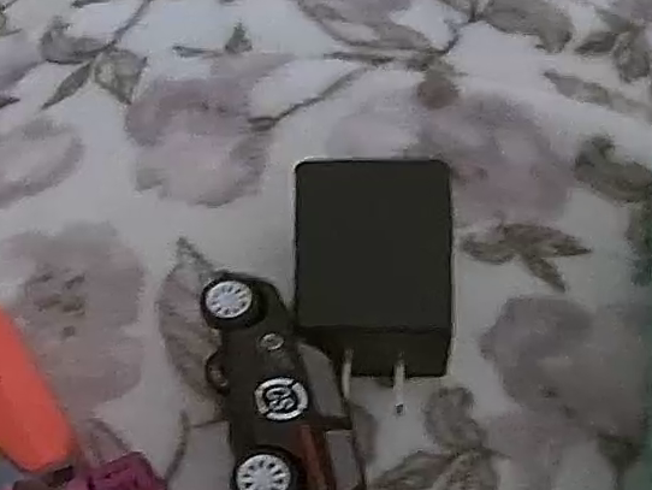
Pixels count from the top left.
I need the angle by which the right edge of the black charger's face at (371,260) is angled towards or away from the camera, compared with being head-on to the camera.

0 degrees

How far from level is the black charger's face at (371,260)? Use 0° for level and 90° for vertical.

5 degrees

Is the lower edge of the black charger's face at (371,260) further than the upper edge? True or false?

false

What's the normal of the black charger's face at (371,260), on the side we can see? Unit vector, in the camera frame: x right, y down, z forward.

x=-0.05, y=-0.56, z=-0.83

